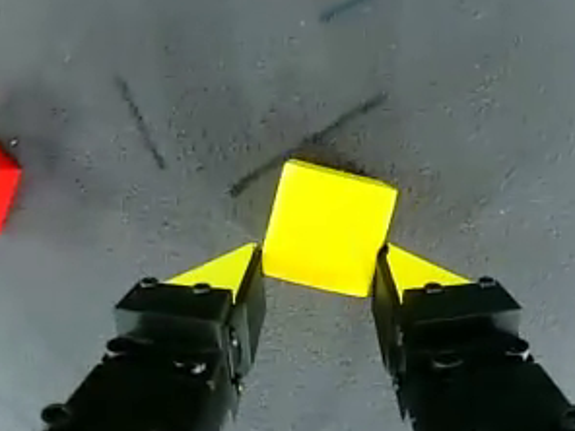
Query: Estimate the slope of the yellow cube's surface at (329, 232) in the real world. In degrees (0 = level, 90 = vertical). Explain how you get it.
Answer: Normal (right, down, forward): [-0.08, 0.18, -0.98]
Up: [0.00, 0.15, -0.99]
Result: 5 deg
